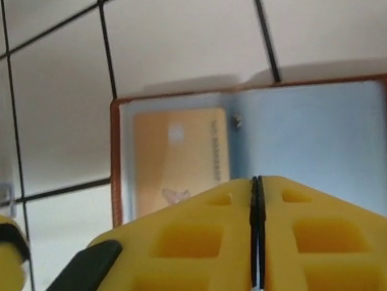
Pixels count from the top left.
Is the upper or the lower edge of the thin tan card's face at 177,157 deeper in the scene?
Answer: lower
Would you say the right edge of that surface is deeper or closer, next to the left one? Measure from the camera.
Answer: closer
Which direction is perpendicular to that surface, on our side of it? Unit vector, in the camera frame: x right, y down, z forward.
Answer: (-0.63, 0.12, -0.76)
